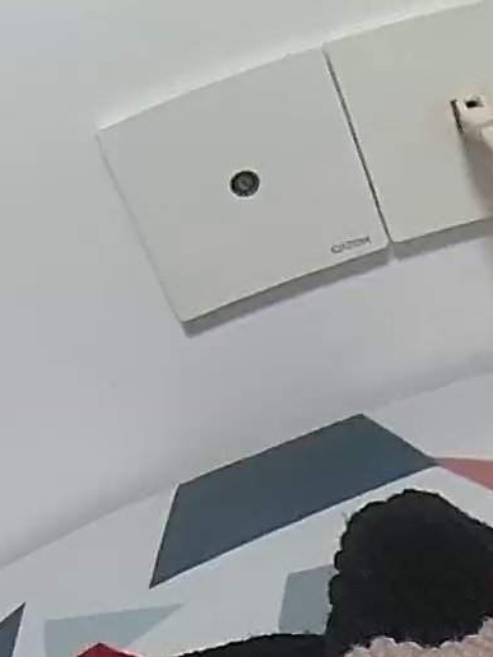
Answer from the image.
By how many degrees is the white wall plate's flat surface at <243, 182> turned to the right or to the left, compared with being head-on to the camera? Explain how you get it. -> Normal (right, down, forward): x=-0.06, y=0.25, z=-0.97
Result: To the left by 4°.
